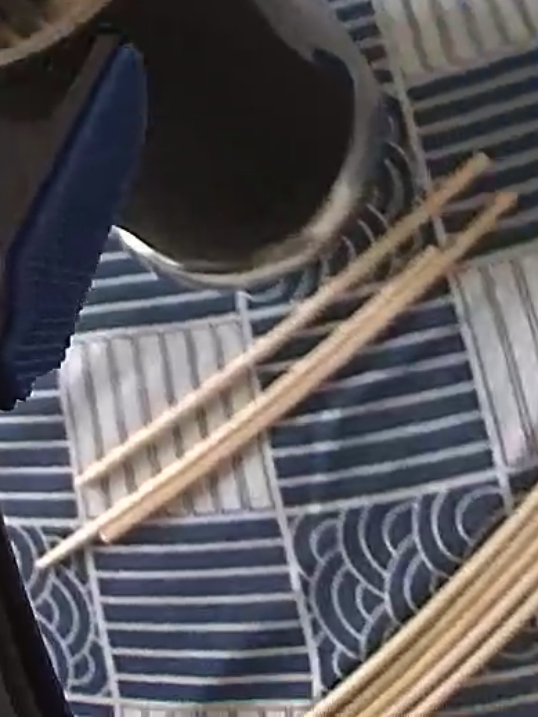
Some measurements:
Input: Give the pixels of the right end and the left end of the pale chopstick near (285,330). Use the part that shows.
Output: (484,155) and (74,484)
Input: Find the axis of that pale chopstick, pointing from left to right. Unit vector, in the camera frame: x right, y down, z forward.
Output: [0.75, -0.64, -0.19]
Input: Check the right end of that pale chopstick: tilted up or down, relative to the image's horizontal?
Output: Up
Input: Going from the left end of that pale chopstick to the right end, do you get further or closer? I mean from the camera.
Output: Closer
